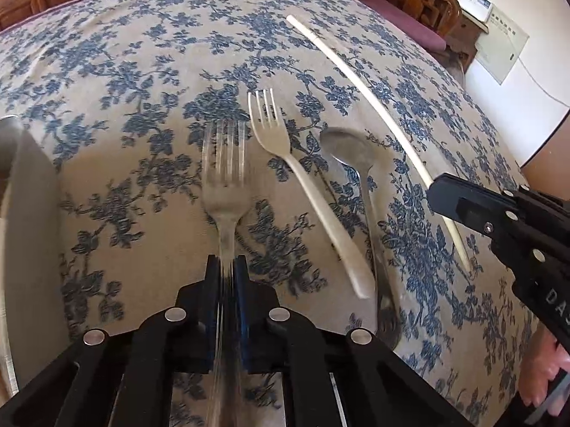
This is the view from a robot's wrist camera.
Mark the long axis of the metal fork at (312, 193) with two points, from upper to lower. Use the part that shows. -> (244, 95) and (371, 296)
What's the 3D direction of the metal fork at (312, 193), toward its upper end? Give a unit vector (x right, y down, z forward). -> [-0.46, -0.82, 0.34]
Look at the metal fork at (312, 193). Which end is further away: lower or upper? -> upper
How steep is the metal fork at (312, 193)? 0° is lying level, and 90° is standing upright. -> 3°
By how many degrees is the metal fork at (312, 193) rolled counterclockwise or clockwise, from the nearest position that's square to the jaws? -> counterclockwise by 30°
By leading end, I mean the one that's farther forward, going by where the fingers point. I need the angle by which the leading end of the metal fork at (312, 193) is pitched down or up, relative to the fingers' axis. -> up by 43°
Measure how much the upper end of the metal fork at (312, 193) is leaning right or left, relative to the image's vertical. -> left by 32°
